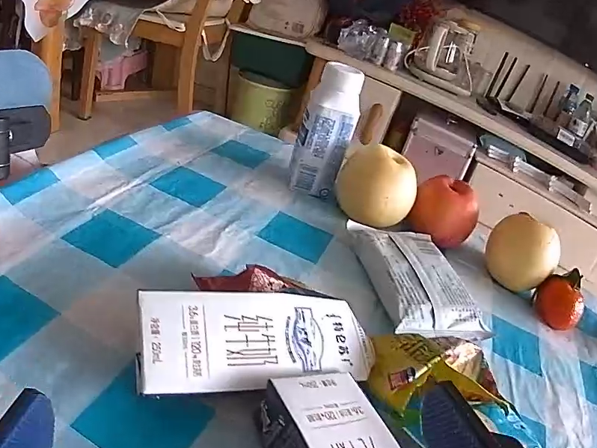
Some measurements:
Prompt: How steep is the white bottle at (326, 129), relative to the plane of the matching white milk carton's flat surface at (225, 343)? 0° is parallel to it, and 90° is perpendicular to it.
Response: 59°

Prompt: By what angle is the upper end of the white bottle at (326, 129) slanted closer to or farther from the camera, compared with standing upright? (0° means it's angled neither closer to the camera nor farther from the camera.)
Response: Farther by 4°

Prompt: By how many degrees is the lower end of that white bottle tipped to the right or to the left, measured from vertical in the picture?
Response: Left by 17°

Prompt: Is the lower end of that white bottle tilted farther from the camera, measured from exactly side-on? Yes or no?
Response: Yes

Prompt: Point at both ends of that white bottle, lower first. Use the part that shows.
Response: (306, 195) and (345, 64)

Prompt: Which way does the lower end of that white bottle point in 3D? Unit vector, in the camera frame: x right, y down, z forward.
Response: [-0.27, 0.85, 0.44]

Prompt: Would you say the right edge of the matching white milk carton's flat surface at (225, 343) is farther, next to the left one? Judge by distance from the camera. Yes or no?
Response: Yes

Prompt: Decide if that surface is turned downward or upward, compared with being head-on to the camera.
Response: Up

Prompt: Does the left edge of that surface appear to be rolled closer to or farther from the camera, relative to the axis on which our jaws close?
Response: Closer

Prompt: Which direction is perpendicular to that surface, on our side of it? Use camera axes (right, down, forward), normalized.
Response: [0.44, -0.46, -0.77]

